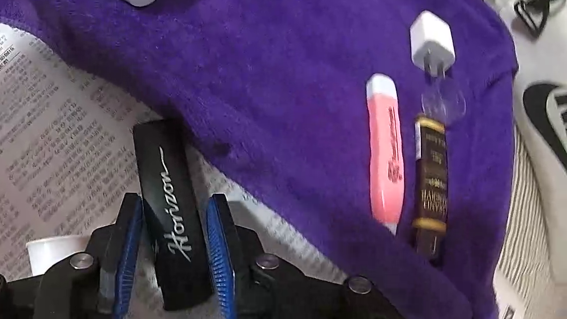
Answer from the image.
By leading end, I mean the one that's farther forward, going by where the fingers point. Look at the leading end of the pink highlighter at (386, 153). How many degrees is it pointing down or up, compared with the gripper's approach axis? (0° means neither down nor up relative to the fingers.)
51 degrees up.
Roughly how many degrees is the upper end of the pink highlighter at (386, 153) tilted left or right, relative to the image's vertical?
3 degrees left.
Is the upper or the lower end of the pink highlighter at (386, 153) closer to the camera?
Lower.
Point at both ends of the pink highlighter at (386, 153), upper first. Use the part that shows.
(377, 73) and (386, 233)
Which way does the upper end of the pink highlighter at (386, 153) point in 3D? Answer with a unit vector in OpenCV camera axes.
[0.07, -0.94, 0.34]
